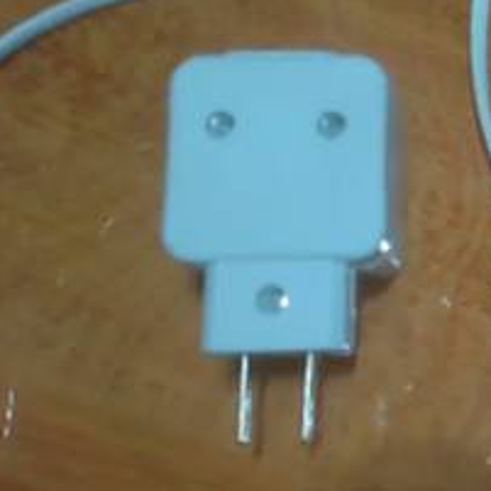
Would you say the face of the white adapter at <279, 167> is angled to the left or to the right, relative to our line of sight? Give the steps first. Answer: Normal (right, down, forward): (-0.26, -0.18, -0.95)
Result: to the left
